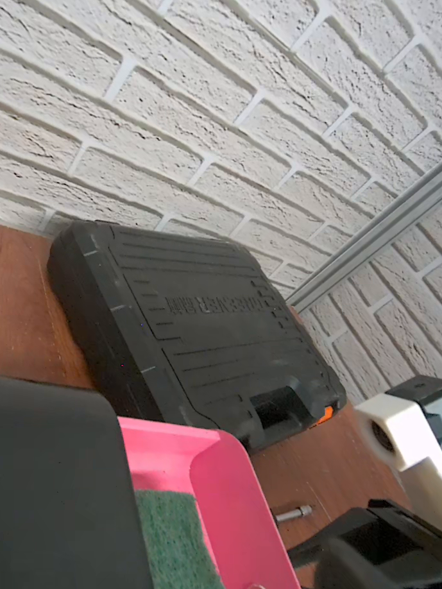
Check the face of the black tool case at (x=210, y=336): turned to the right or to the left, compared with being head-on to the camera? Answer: Right.
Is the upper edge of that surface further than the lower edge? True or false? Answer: True.
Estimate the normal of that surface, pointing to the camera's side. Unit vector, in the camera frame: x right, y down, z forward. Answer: x=0.66, y=-0.61, z=-0.43
